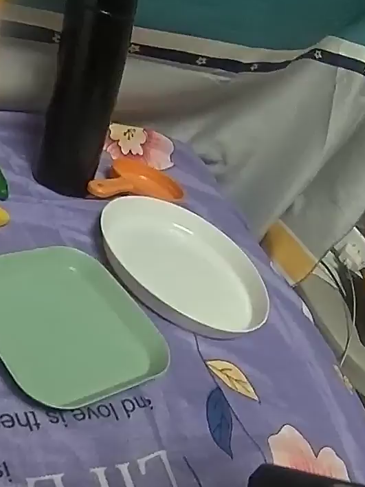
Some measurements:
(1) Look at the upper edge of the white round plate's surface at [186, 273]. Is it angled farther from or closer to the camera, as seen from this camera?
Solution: farther
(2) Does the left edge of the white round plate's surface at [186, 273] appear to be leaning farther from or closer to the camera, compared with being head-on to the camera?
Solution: closer
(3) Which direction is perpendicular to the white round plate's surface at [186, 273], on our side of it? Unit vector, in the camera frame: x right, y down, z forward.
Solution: x=0.45, y=-0.77, z=-0.45
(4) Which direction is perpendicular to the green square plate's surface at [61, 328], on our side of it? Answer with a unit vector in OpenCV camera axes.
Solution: x=0.44, y=-0.78, z=-0.44
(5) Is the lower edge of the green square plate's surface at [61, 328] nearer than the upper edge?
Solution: yes
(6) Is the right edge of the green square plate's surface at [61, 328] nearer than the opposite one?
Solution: no
